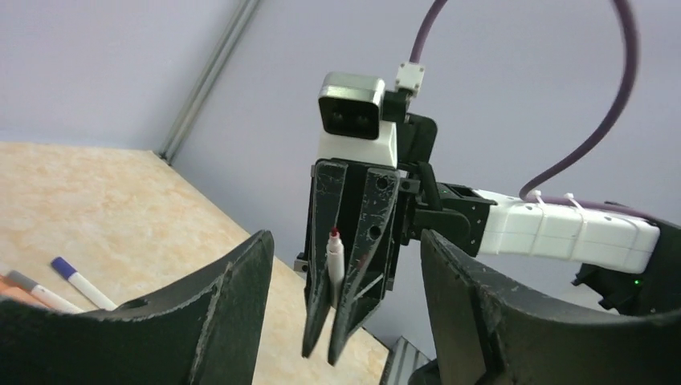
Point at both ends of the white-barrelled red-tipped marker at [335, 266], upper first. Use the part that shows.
[334, 228] and [336, 305]
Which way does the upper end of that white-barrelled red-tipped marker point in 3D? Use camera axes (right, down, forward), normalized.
(-0.02, -0.95, -0.31)
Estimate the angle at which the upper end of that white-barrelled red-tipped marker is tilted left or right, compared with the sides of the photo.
1 degree left
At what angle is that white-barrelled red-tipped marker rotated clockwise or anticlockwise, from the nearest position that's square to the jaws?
1 degree anticlockwise
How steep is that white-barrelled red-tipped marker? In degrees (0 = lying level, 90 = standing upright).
55 degrees
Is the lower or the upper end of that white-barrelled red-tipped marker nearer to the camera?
upper
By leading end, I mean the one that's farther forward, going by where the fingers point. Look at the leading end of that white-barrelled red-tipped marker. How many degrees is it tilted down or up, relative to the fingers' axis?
58 degrees up
